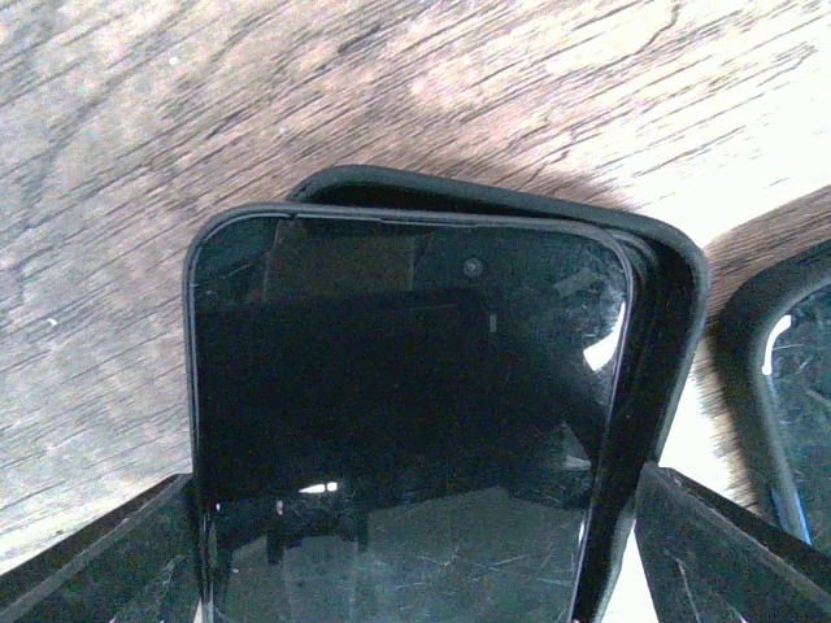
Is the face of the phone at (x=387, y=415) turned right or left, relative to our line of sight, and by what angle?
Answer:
Right by 2 deg
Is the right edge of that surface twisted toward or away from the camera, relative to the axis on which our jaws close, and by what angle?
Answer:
Away from the camera by 6 deg
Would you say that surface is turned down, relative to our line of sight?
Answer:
Yes
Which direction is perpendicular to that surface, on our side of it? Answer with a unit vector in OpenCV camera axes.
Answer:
(0.08, 0.23, -0.97)
